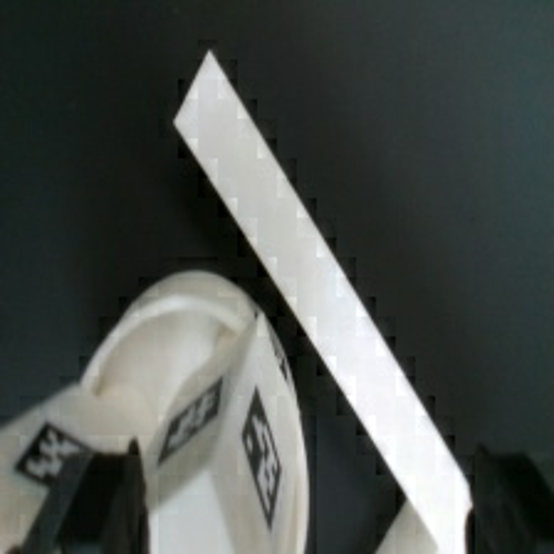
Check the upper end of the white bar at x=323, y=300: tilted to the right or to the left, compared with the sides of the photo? To the left
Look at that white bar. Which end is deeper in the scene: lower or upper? The lower end
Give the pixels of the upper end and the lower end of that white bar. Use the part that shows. x=191, y=88 and x=470, y=537
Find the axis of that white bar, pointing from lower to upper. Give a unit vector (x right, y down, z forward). (-0.73, -0.65, -0.20)
